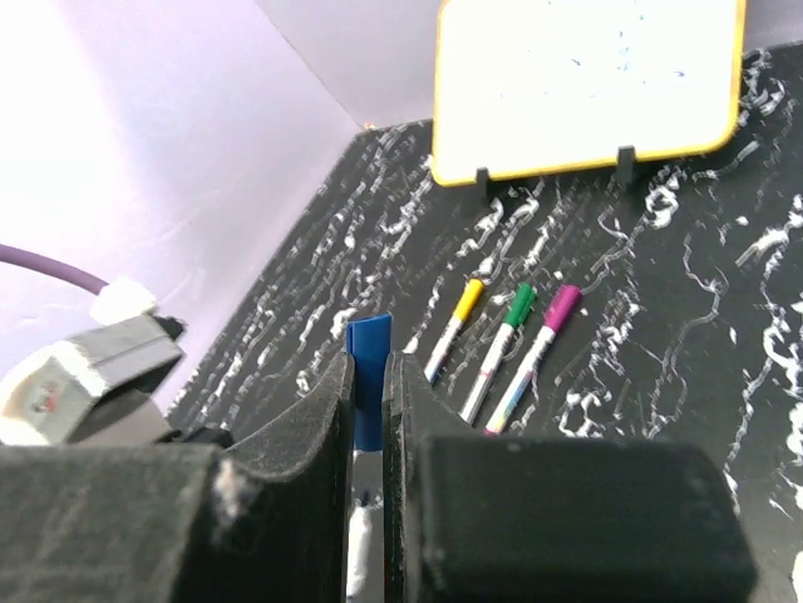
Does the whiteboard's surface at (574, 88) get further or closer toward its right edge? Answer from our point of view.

closer

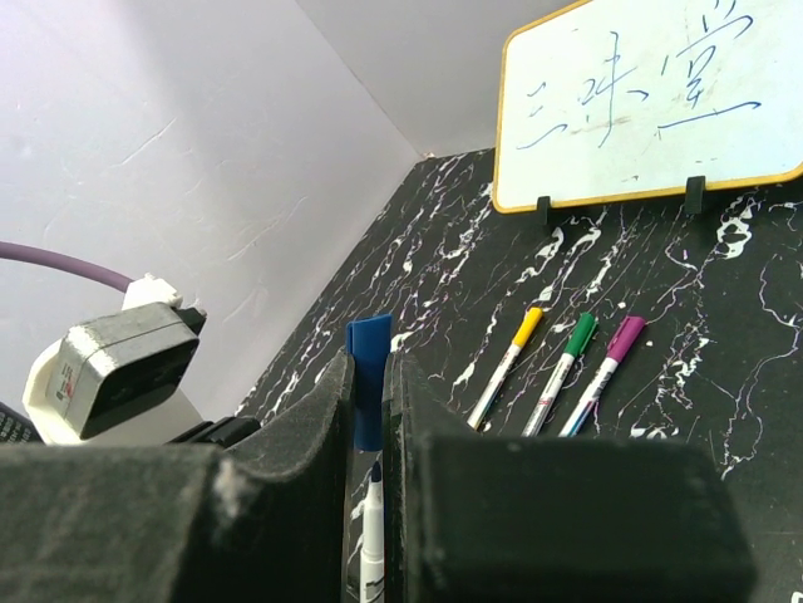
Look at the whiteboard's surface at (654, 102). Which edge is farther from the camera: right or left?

the left edge

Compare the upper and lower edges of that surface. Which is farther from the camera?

the upper edge

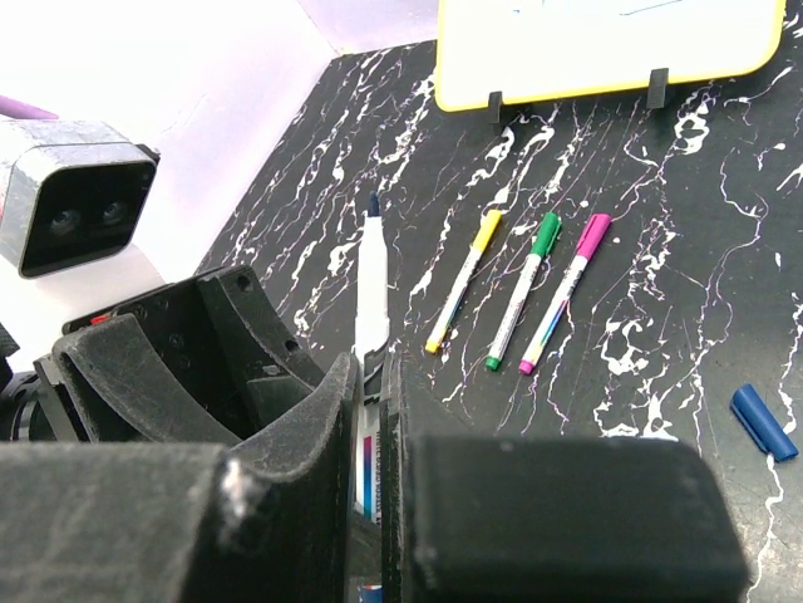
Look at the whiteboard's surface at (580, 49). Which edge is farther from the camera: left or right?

the left edge

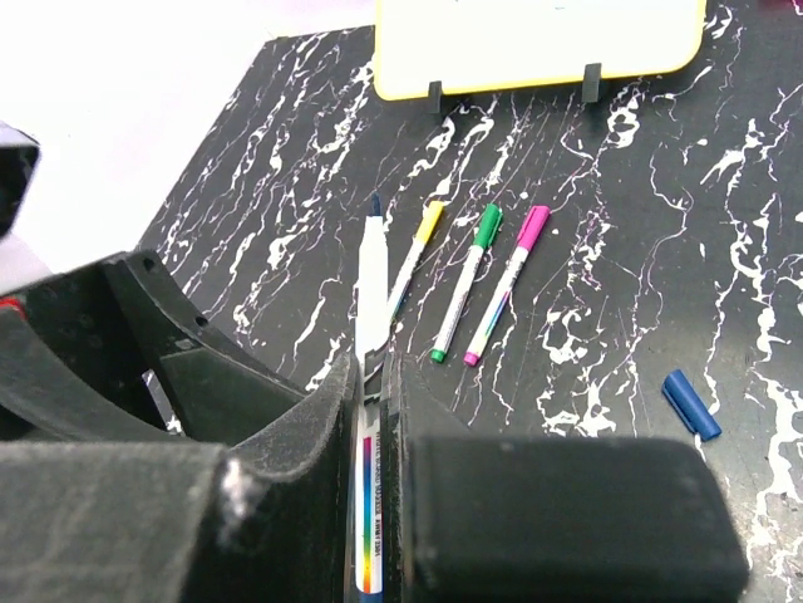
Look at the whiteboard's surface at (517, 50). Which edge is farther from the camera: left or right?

the left edge

